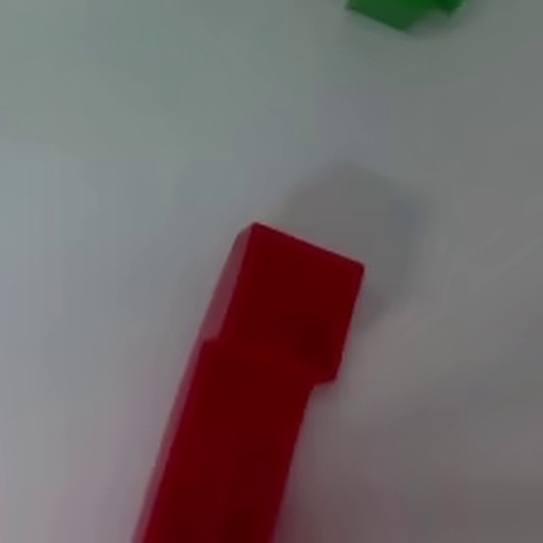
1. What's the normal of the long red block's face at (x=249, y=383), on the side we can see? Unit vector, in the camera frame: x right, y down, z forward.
x=0.15, y=-0.05, z=-0.99
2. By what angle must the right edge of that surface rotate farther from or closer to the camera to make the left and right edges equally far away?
turn it 8 deg closer to the camera
